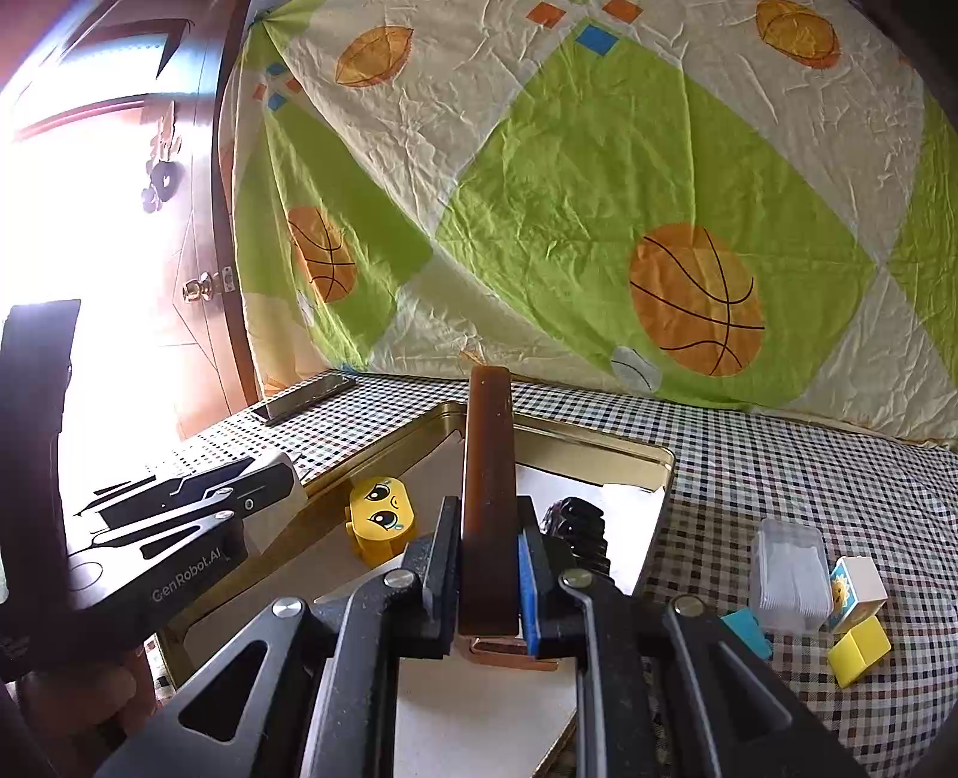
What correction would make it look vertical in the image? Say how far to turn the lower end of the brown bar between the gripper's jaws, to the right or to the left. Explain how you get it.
Ends: lower 487,636; upper 490,365
Result: Turn it right by 1 degree
